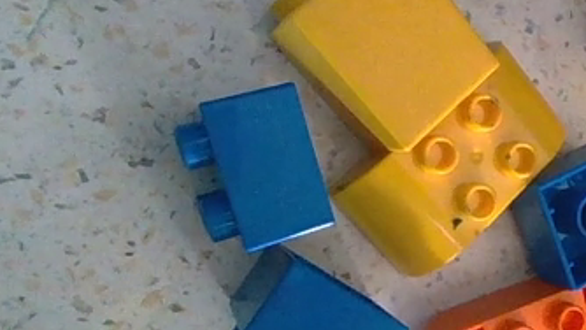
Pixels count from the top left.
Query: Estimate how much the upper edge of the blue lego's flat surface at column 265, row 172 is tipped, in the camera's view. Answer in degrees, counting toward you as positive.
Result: 1
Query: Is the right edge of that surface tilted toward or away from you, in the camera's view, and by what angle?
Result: Away from me by 7°
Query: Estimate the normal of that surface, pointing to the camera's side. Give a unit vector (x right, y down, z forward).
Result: (0.16, 0.01, -0.99)
